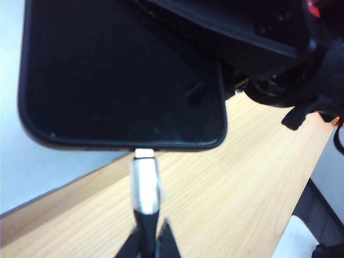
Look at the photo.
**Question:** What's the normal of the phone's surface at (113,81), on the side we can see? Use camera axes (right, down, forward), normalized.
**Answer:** (0.47, -0.27, -0.84)

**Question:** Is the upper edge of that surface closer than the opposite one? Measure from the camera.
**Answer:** no

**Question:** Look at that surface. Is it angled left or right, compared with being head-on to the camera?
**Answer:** right

